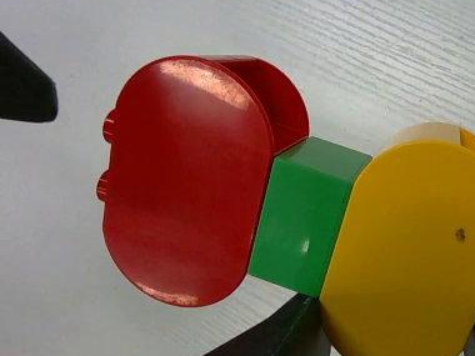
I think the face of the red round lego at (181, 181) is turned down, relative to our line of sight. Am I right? yes
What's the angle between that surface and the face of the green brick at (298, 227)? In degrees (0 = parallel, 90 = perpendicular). 1 degree
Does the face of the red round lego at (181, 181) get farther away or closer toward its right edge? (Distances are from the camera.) closer
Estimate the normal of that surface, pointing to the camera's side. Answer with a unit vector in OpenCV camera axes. [-0.38, 0.23, -0.89]
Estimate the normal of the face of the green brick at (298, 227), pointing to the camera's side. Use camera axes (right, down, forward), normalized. [-0.38, 0.22, -0.90]
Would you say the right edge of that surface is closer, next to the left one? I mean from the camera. yes
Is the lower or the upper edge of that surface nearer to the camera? upper
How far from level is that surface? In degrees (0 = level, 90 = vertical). 20 degrees
